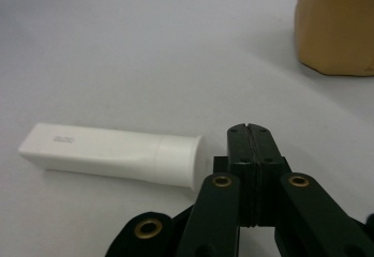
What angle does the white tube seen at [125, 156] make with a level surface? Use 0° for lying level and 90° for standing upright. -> 2 degrees.
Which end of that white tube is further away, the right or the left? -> Left.
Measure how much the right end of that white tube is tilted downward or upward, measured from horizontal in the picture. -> 8 degrees down.
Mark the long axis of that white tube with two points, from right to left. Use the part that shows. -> [205, 167] and [20, 141]
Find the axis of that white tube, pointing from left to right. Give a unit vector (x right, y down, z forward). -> (0.95, 0.11, -0.30)
